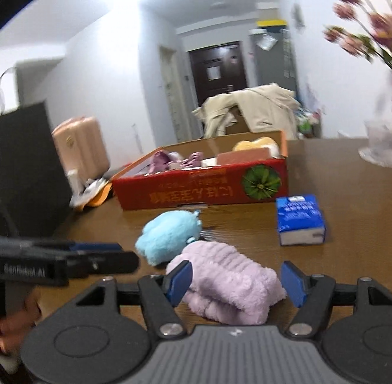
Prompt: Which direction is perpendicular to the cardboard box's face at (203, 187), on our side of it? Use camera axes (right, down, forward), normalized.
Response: x=-0.32, y=0.49, z=-0.81

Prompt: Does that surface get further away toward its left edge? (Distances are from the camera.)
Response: Yep

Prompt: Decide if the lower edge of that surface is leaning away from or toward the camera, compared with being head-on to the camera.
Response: Away from the camera

